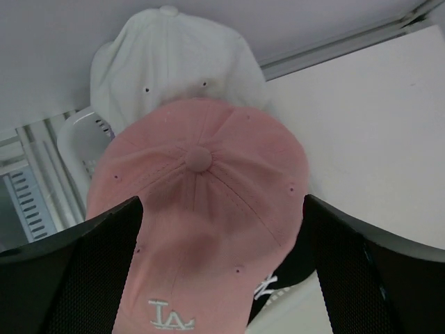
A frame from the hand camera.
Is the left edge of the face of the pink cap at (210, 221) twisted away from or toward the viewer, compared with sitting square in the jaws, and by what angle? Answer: 3 degrees toward the viewer
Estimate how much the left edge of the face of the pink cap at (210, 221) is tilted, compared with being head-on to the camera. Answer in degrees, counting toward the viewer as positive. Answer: 0
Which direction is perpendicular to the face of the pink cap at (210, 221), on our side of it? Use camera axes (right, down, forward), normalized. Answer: x=0.05, y=-0.11, z=-0.99
